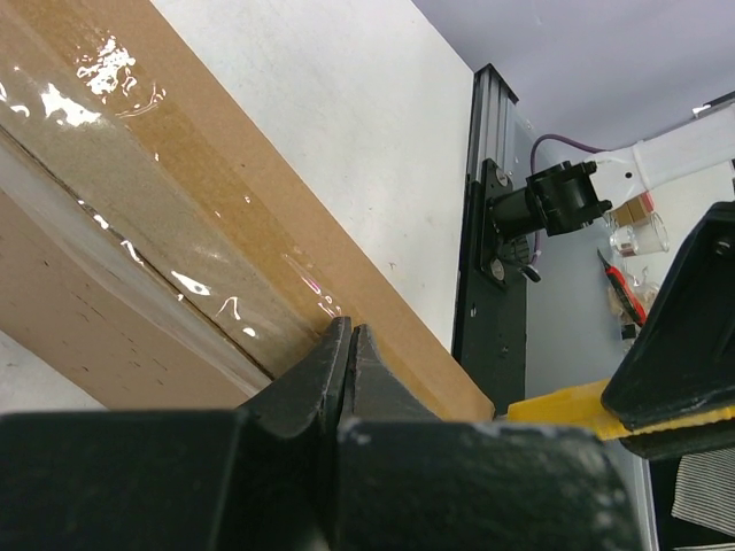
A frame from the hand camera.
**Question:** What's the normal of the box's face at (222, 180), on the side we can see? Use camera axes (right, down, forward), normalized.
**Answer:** [0.69, -0.29, -0.66]

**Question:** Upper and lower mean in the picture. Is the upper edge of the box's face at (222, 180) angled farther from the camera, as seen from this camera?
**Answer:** Yep

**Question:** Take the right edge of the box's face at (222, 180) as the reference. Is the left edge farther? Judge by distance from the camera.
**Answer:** Nope

